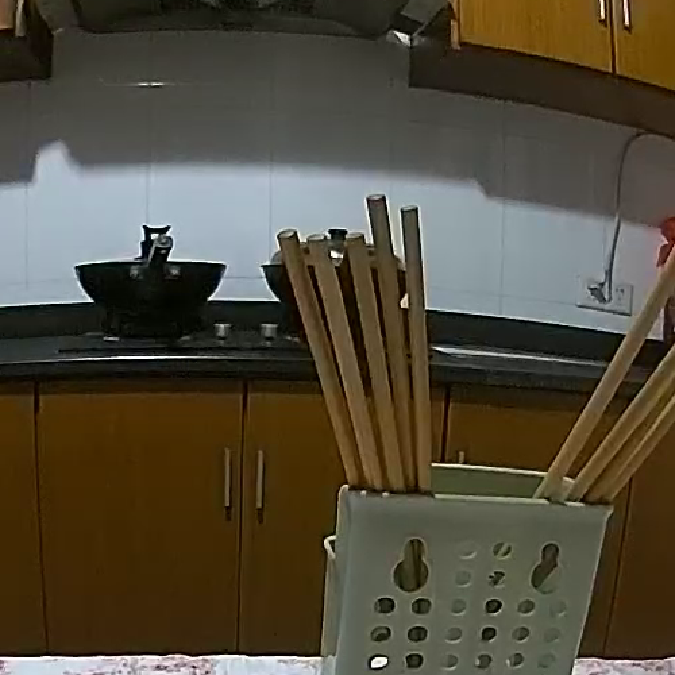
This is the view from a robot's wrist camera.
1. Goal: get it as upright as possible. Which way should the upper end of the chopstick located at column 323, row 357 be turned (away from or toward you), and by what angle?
turn it 26 degrees away from me
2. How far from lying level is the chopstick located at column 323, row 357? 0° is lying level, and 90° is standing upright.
60 degrees
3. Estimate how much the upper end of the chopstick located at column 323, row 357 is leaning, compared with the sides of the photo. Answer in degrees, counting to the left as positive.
15
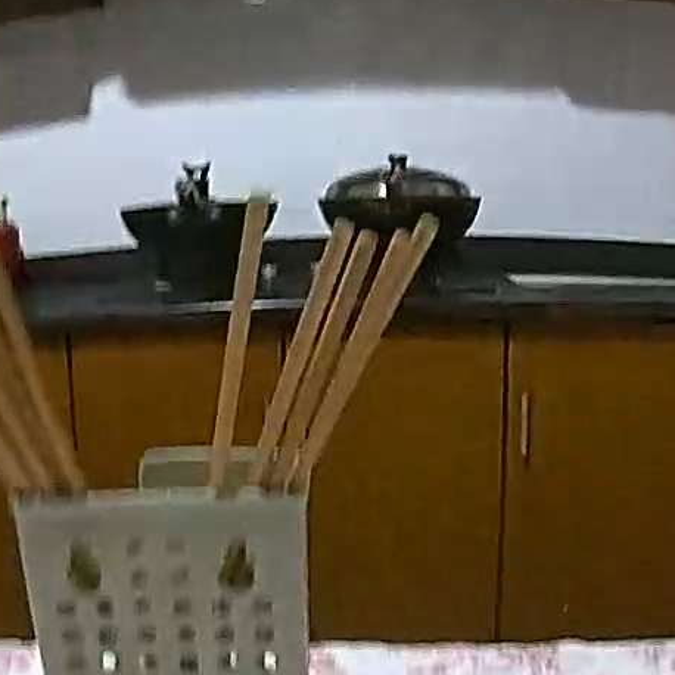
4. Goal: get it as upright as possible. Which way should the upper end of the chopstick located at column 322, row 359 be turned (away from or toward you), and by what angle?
turn it 22 degrees away from me
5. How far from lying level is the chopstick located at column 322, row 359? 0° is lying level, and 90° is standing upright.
61 degrees
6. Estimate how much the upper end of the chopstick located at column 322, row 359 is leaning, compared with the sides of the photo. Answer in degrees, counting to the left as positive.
-21
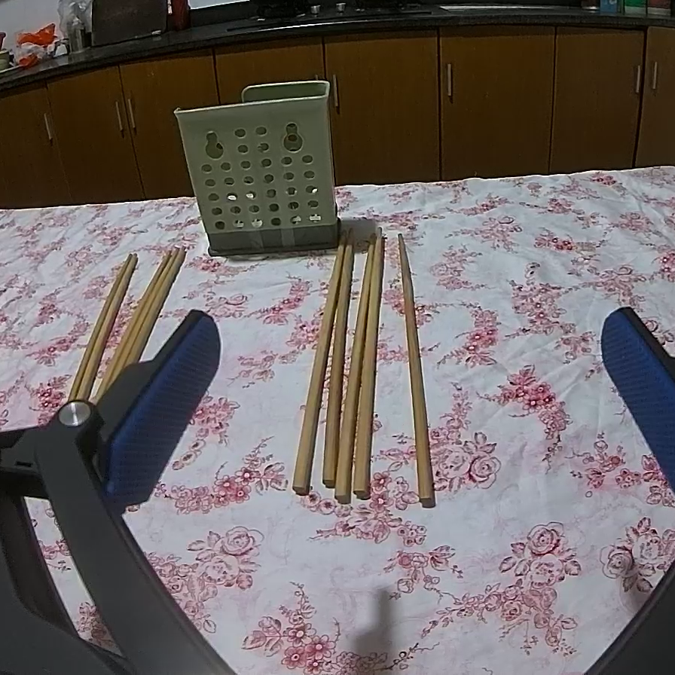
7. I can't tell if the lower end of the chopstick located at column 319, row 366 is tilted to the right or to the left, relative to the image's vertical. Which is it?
to the left
